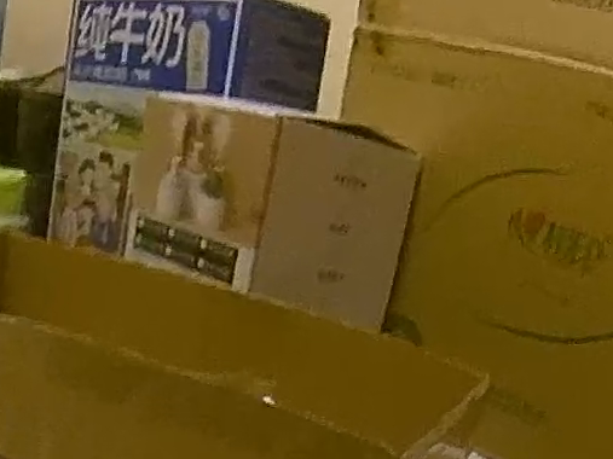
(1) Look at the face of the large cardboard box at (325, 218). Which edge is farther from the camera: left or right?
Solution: Right
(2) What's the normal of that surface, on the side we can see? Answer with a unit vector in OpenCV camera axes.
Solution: x=0.68, y=0.21, z=-0.70
